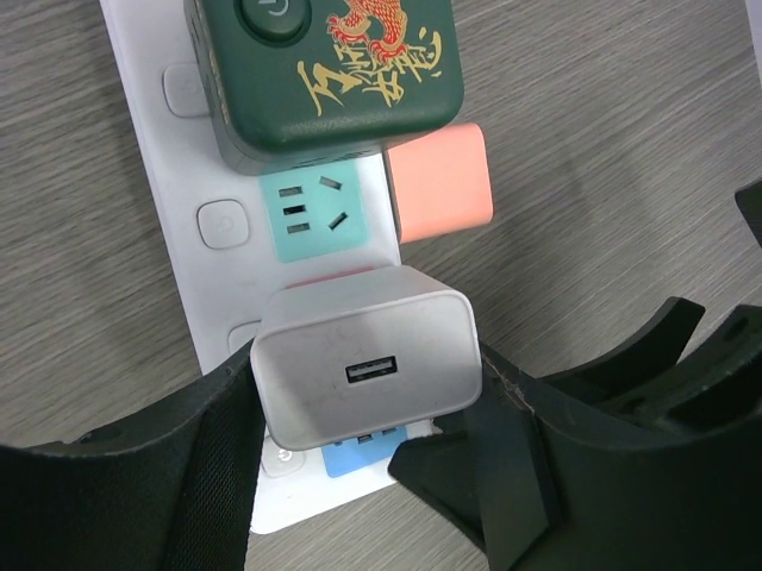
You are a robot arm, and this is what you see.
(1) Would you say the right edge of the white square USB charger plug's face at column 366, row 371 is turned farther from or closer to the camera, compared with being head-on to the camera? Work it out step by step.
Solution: Normal (right, down, forward): (0.17, 0.12, -0.98)
Result: farther from the camera
